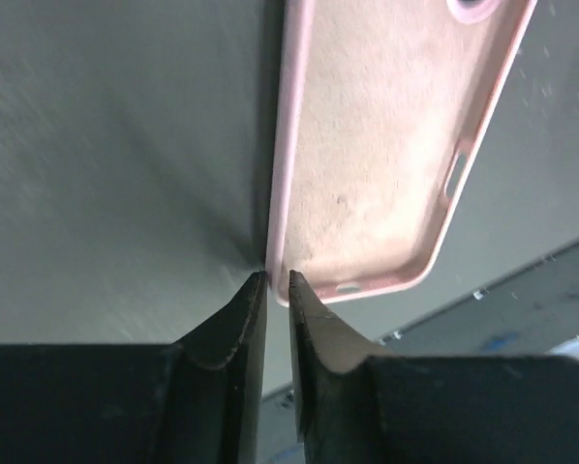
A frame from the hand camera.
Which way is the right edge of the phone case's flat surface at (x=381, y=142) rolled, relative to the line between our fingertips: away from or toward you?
away

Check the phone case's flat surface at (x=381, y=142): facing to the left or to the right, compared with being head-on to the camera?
right

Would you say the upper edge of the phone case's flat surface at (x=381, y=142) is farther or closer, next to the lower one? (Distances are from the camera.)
closer

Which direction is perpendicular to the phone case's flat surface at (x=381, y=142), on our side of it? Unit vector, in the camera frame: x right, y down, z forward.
[0.35, 0.56, -0.75]

